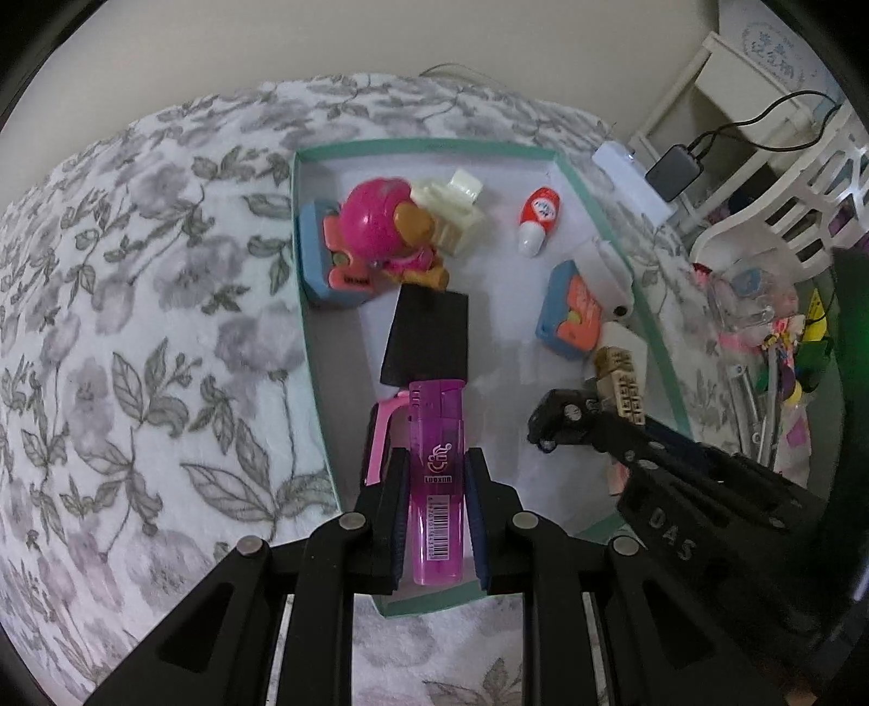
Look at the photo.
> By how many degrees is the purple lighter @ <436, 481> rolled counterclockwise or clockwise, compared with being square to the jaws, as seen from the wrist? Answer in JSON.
{"direction": "CCW", "degrees": 2}
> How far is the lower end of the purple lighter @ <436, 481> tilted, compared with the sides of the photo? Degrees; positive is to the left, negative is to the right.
-1
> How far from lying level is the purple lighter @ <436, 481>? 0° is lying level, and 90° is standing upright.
9°
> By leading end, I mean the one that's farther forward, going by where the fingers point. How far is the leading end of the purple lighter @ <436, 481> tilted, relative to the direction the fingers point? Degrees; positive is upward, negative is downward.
68
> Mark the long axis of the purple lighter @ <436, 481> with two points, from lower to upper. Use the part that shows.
<438, 585> and <433, 376>
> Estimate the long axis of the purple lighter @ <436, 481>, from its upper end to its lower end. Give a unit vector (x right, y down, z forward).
[0.02, 0.98, -0.18]
